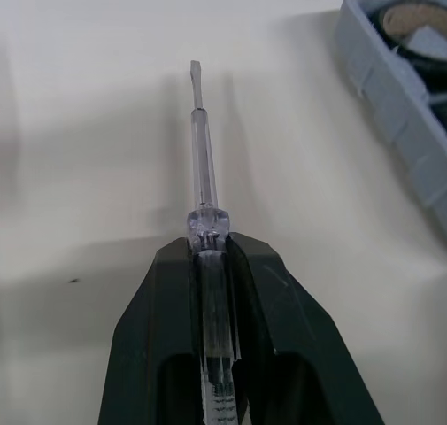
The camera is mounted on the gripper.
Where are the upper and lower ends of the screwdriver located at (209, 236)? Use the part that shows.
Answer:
(194, 61) and (224, 424)
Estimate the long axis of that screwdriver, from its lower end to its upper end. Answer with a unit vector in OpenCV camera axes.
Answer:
x=-0.09, y=-0.86, z=0.50
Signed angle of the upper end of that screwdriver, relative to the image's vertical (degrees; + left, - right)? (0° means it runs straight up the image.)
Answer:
5
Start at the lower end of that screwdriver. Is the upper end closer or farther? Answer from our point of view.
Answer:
Farther.
